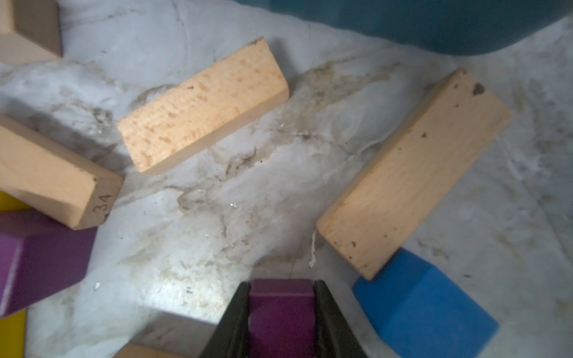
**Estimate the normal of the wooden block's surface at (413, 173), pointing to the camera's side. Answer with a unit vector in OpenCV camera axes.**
x=-0.02, y=-0.01, z=-1.00

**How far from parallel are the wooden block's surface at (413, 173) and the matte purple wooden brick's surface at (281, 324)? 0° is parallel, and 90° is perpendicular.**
3 degrees

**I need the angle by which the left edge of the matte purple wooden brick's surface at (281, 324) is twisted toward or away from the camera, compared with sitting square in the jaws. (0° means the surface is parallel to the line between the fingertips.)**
1 degree away from the camera

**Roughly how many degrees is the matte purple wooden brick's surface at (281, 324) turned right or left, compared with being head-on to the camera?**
1 degree left

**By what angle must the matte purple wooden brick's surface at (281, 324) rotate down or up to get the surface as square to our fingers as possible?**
turn it 30 degrees down

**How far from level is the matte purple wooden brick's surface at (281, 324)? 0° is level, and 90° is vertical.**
3 degrees

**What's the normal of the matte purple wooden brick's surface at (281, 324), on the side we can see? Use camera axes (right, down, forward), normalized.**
x=0.01, y=-0.06, z=-1.00

